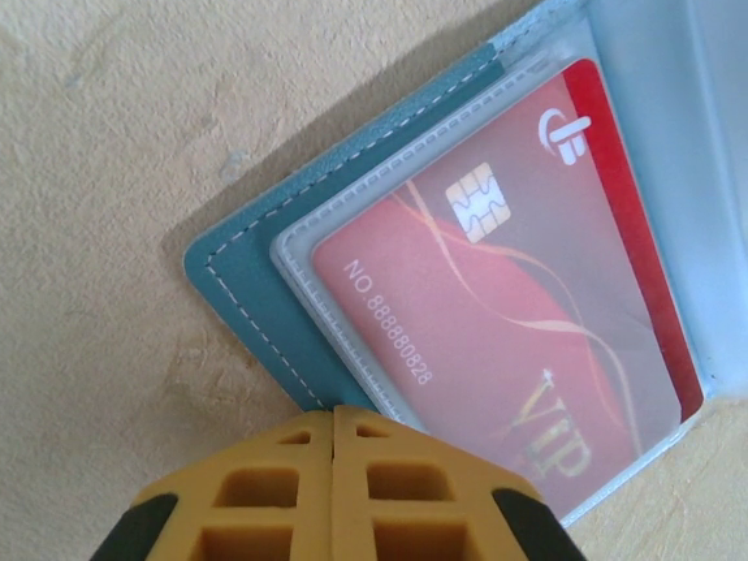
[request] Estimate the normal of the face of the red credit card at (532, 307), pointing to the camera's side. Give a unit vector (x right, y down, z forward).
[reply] (0.36, 0.34, -0.87)
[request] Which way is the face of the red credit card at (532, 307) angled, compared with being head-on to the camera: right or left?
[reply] right
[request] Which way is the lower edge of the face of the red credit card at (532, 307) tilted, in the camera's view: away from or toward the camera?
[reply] away from the camera
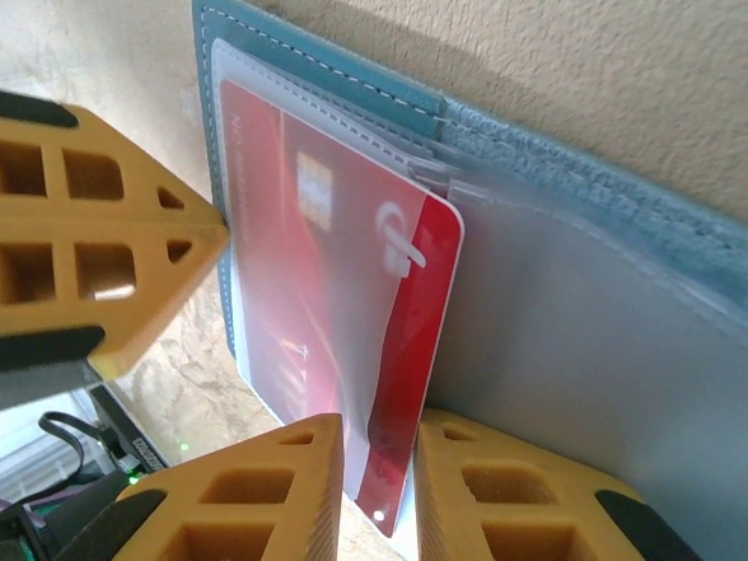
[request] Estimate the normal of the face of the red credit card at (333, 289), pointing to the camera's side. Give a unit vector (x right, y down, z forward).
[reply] (-0.72, 0.37, -0.59)
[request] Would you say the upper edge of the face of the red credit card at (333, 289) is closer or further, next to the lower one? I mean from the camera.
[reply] closer
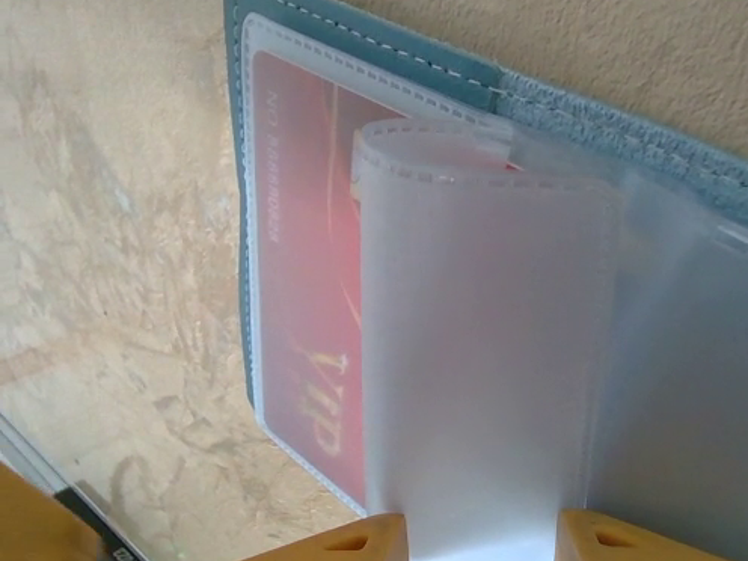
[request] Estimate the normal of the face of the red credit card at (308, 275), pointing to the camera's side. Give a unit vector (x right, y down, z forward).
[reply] (-0.71, 0.32, -0.62)
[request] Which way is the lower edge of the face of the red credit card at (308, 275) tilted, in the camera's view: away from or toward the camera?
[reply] away from the camera
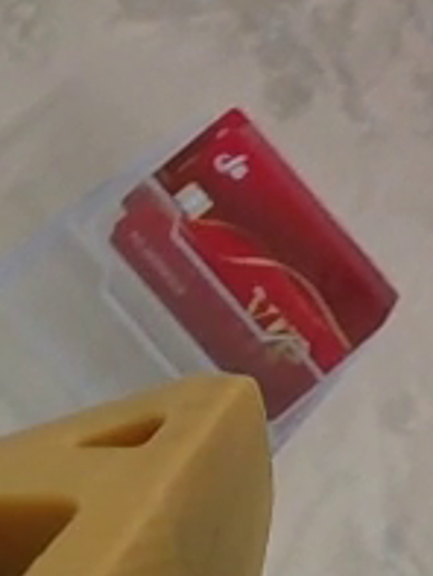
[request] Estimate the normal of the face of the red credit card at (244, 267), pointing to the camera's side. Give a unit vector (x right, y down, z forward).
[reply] (-0.14, 0.16, -0.98)
